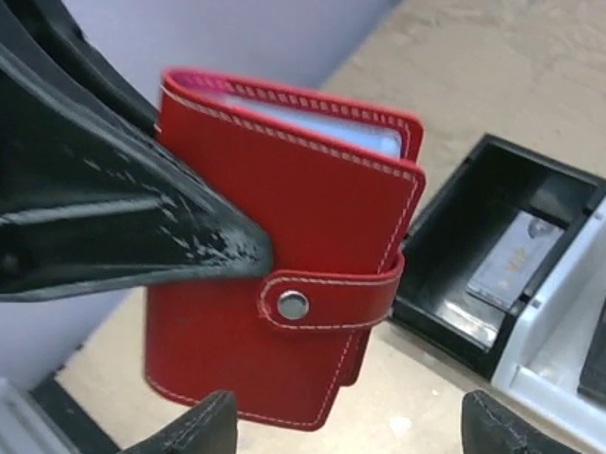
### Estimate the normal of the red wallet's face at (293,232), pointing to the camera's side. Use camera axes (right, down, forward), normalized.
[-0.07, 0.38, -0.92]

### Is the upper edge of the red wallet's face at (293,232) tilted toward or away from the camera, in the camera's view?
toward

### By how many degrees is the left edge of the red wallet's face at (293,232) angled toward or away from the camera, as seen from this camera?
5° away

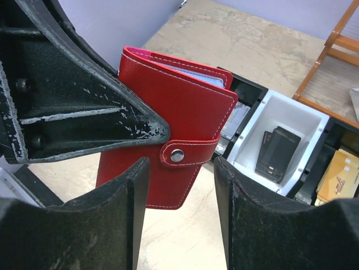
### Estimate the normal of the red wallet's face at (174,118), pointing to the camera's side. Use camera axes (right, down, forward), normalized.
[0.19, 0.46, -0.87]

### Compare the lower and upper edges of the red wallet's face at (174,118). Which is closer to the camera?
upper

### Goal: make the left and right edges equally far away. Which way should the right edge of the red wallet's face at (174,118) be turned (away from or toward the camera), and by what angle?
turn it 11° toward the camera

